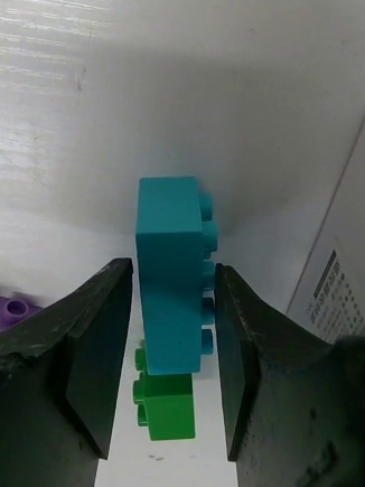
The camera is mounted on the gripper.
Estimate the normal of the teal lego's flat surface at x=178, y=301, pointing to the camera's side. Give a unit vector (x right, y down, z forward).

x=0.03, y=0.58, z=-0.81

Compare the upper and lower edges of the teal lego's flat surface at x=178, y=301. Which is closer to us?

upper

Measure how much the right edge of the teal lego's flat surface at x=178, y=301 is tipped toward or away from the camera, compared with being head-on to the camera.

away by 2 deg

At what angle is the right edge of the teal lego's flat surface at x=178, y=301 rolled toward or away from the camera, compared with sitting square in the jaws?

away by 3 deg

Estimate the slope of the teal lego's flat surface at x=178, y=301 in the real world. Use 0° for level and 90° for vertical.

2 deg

